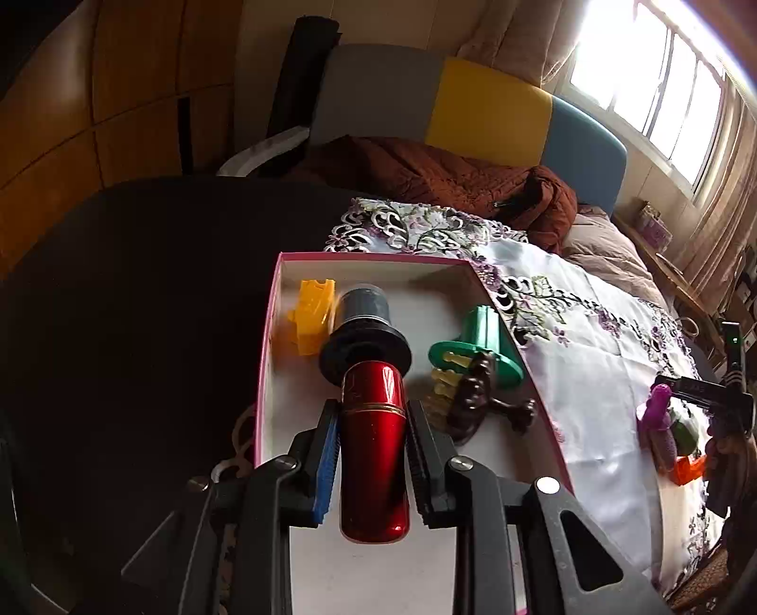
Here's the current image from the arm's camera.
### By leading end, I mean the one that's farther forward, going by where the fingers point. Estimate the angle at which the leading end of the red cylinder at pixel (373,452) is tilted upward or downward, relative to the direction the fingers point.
37° up

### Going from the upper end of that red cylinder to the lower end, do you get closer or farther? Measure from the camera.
closer

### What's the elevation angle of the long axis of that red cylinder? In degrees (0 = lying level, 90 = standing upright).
3°

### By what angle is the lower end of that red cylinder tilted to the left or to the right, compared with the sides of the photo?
2° right

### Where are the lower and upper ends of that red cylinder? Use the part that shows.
(377,543) and (369,360)

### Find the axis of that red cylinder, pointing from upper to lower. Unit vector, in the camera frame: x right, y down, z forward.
[0.05, 0.75, -0.66]

